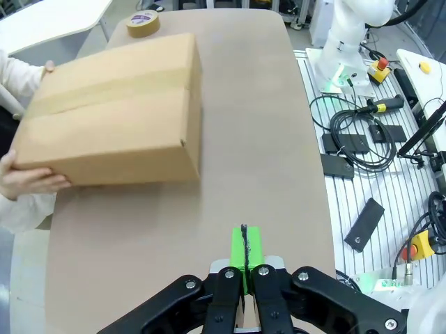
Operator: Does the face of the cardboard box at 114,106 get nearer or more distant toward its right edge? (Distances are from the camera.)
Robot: nearer
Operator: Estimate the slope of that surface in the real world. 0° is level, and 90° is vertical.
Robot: 5°
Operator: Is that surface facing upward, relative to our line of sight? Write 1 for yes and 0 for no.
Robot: 1
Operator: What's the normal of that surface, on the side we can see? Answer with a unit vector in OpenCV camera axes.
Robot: (-0.10, -0.44, -0.89)
